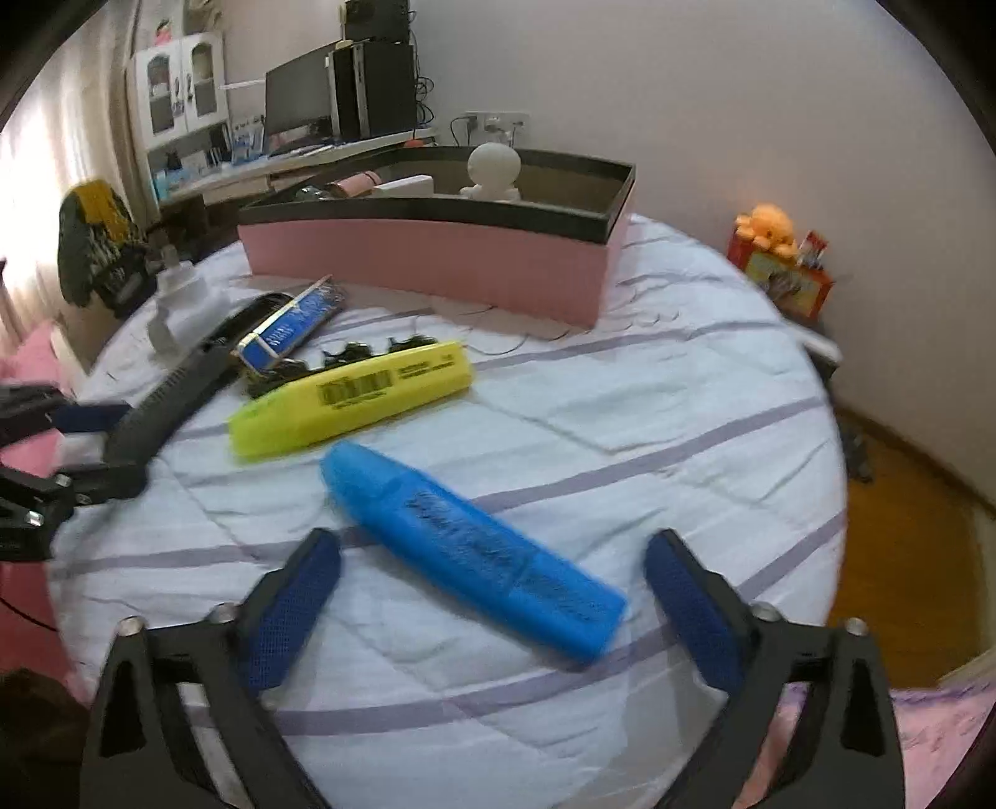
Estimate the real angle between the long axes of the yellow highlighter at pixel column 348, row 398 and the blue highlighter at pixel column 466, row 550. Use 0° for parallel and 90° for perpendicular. 58°.
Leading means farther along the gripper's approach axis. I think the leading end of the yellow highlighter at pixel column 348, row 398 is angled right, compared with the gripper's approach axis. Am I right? Yes.
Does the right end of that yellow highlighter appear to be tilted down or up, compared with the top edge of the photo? Up.
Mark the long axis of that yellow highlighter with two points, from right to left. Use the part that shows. column 468, row 358 and column 231, row 444
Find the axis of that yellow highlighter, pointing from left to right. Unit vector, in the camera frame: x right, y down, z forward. (0.91, -0.32, 0.27)
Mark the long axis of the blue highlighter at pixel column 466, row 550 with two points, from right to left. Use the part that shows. column 613, row 635 and column 327, row 452
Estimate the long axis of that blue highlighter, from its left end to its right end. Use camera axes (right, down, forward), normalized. (0.84, 0.41, -0.36)
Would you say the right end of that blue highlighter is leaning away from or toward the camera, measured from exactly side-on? Toward the camera.
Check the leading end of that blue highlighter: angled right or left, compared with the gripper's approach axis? Left.
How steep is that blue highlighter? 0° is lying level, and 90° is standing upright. 2°.
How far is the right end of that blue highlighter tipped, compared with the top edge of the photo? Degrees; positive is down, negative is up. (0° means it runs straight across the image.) 33
